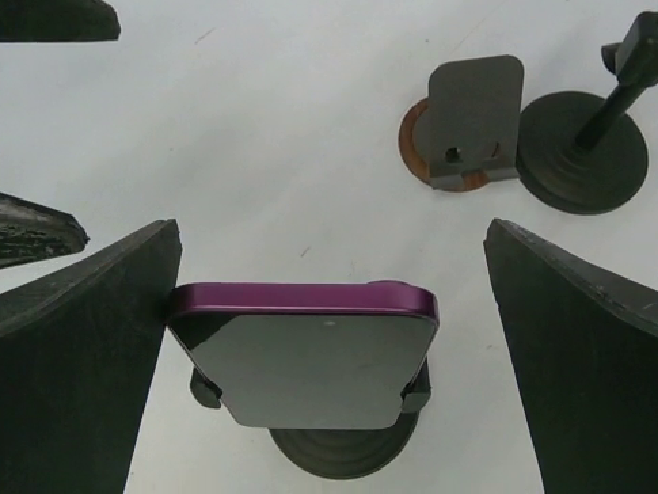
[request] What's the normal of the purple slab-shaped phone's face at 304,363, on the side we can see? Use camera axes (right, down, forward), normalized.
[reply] x=-0.02, y=0.88, z=-0.47
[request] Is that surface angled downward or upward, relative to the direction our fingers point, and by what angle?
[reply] 3° downward
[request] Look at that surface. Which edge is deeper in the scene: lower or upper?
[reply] The lower edge
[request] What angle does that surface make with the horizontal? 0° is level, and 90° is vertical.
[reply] 78°
